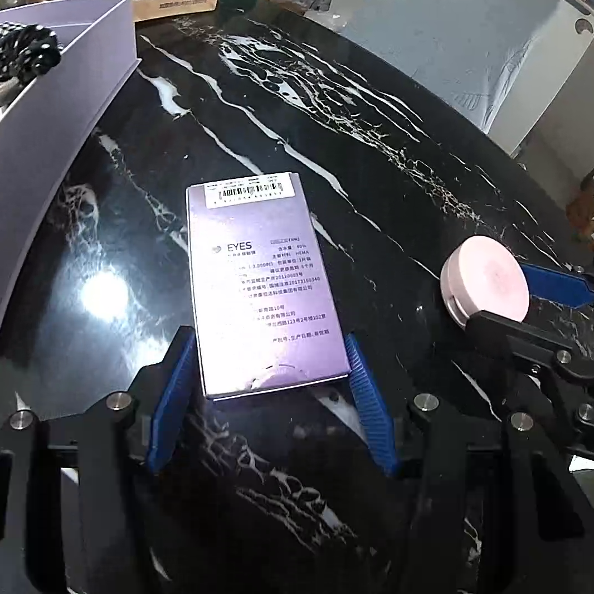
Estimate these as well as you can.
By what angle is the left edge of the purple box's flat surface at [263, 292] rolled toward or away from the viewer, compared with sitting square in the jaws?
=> Toward by 1°
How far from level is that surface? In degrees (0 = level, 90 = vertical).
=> 7°
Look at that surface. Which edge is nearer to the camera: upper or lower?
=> Lower
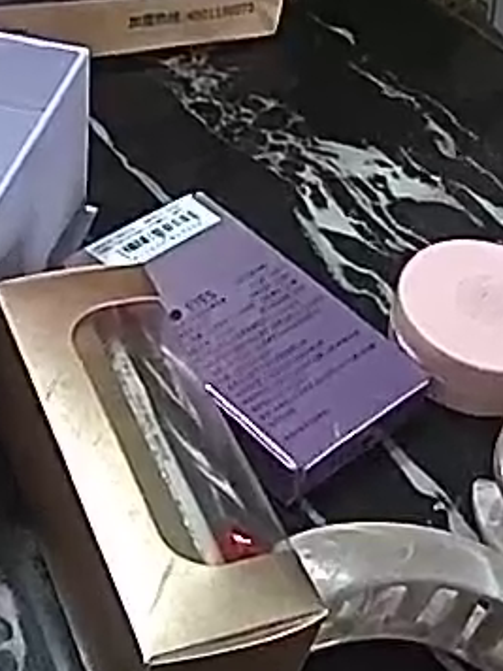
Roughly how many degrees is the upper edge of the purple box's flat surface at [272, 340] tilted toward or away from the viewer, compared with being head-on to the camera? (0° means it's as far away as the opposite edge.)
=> Away by 44°
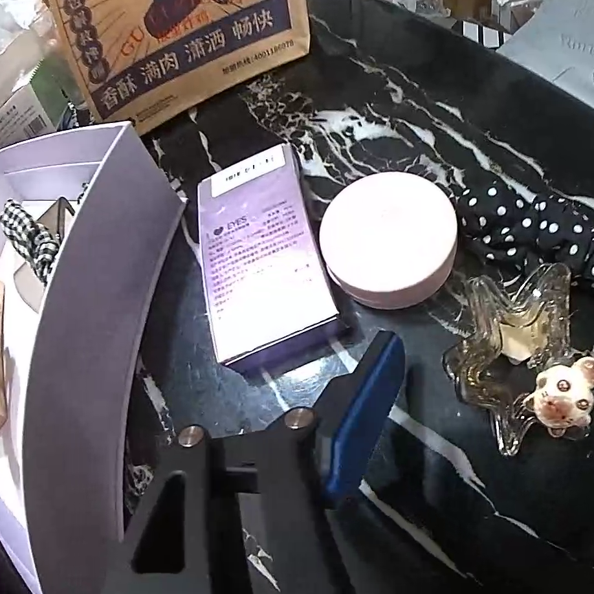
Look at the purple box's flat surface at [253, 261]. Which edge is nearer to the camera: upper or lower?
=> Lower
